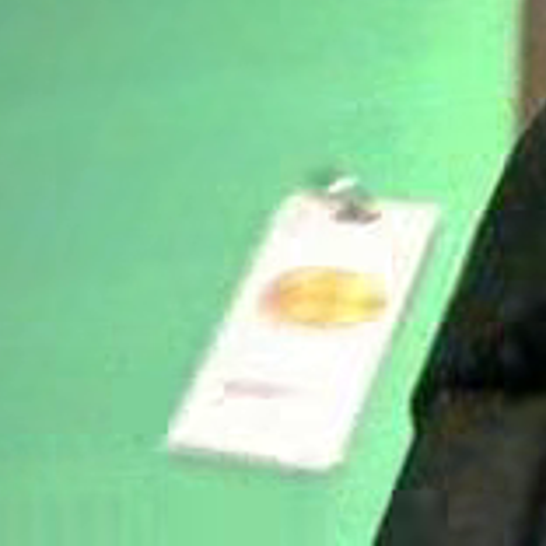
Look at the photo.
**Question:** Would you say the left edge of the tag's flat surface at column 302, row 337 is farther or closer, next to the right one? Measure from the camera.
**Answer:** Farther

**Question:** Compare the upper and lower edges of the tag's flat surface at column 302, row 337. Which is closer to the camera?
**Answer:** The lower edge

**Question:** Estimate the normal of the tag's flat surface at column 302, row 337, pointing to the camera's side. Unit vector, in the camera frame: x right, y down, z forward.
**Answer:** (-0.27, -0.54, -0.80)

